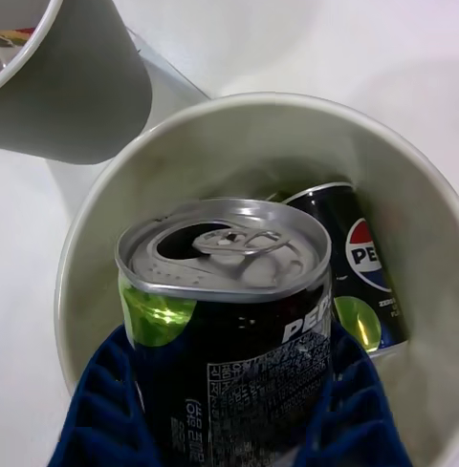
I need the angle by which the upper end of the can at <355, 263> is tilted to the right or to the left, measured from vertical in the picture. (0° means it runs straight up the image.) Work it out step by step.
Ends: upper <330, 180>; lower <381, 353>
Result: 16 degrees left
